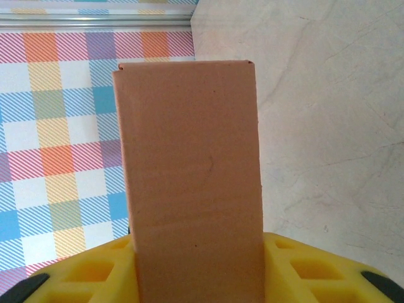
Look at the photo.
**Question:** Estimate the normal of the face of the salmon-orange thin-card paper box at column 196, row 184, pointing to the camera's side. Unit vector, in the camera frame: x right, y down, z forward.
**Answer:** [0.15, 0.10, -0.98]

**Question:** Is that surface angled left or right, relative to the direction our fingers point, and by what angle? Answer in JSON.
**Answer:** {"direction": "right", "degrees": 9}

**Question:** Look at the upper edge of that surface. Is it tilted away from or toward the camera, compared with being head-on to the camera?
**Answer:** Toward

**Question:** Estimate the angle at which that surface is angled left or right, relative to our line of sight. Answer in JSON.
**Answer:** {"direction": "right", "degrees": 7}

